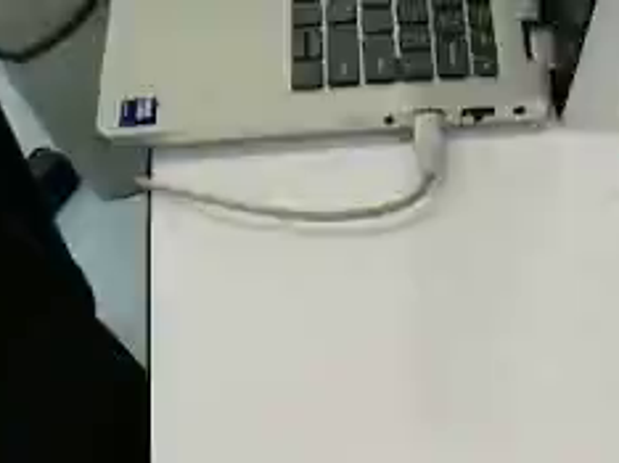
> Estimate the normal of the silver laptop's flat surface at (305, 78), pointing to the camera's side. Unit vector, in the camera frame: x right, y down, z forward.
[-0.17, -0.70, -0.69]
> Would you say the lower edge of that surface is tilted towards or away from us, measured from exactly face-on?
Towards.
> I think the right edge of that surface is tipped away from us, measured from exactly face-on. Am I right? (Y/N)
N
